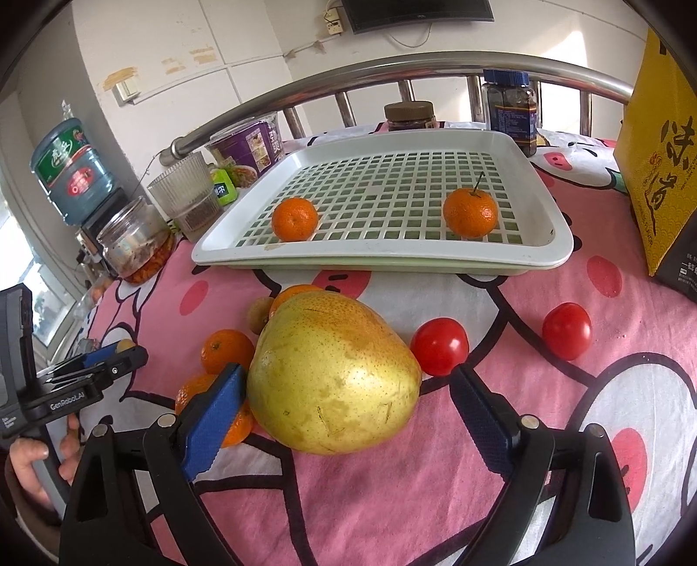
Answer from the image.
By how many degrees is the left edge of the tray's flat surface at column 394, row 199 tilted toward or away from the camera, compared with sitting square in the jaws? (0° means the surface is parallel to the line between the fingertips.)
Away by 16°.
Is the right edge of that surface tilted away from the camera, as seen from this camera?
No.
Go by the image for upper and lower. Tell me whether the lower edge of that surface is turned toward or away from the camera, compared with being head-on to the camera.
Toward.
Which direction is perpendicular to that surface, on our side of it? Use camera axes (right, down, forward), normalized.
x=-0.26, y=-0.67, z=-0.69
